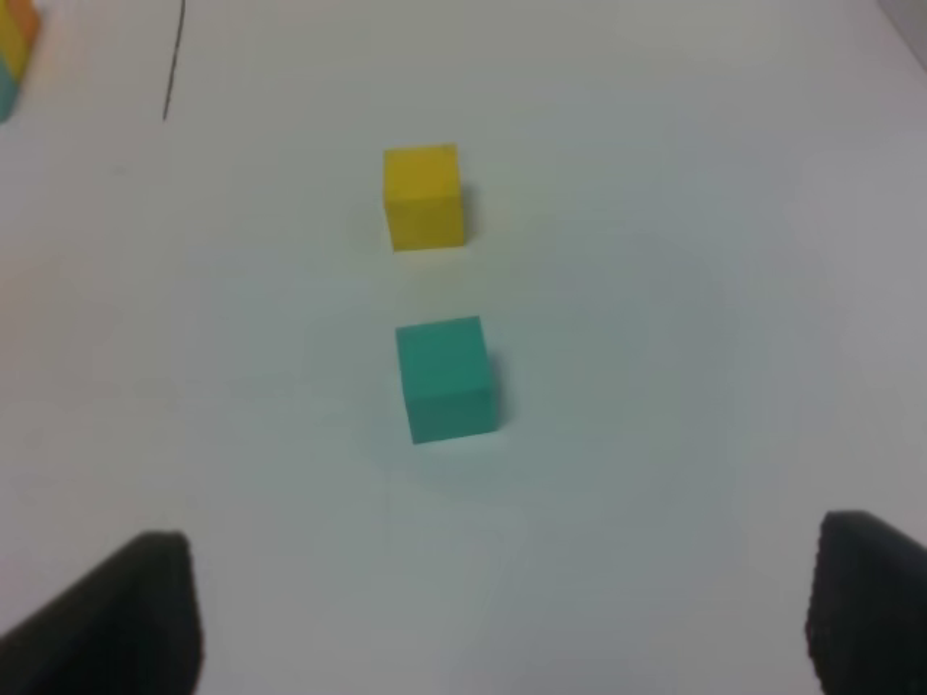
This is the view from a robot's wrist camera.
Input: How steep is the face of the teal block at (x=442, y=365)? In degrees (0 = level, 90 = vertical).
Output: 4 deg
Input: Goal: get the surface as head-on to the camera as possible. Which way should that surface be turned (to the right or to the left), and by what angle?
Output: turn it 6 deg right
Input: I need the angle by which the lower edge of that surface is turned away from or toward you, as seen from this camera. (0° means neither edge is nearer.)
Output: 33 deg toward
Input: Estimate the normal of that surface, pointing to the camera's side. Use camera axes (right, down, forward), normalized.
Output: [-0.07, -0.57, -0.82]
